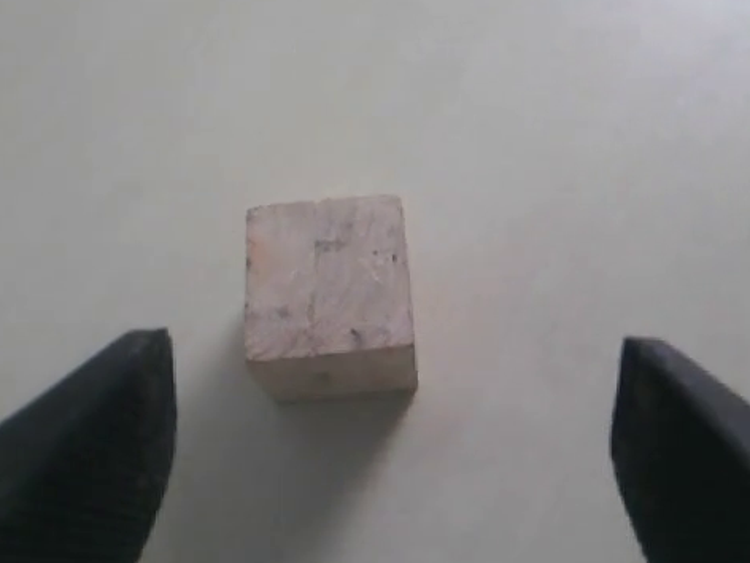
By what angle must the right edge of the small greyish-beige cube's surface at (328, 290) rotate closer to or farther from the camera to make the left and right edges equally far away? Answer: turn it 7 degrees farther from the camera
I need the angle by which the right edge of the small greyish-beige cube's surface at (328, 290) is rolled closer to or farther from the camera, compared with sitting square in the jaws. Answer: 2 degrees closer
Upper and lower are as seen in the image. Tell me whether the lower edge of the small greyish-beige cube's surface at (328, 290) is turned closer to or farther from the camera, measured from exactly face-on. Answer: closer
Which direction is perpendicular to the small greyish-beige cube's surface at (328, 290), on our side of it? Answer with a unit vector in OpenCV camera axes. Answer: [-0.06, -0.40, -0.92]
